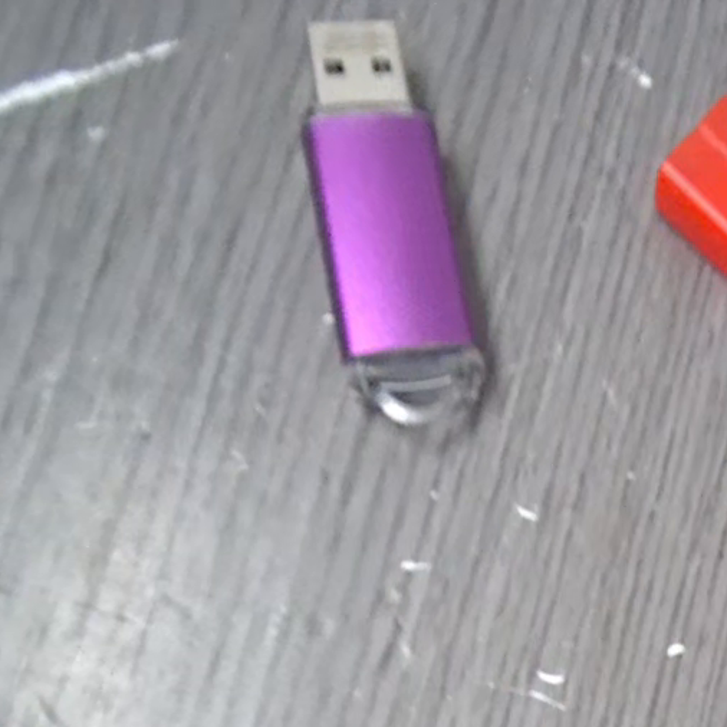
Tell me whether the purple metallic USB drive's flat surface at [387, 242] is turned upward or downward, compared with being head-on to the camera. up
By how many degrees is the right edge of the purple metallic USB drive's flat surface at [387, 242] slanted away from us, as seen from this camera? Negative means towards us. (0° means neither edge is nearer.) -6
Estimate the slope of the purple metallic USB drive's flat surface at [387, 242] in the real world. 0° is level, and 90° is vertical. 1°
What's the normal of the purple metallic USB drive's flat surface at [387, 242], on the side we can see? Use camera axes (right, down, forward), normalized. x=-0.12, y=-0.54, z=-0.83
